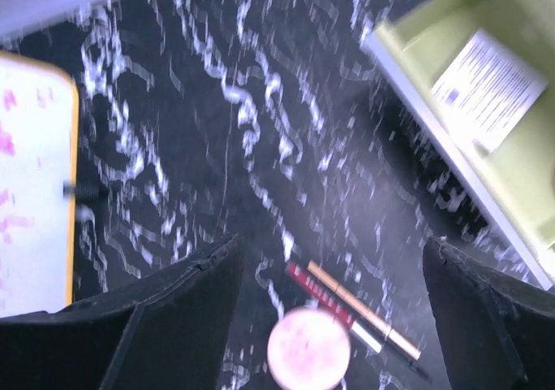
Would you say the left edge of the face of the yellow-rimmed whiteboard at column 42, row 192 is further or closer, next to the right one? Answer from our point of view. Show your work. Normal (right, down, forward): [0.71, -0.09, -0.70]
Result: Closer
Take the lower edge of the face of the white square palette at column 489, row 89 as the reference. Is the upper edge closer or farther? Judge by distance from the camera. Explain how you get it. Normal (right, down, forward): [-0.23, -0.07, -0.97]
Result: Farther
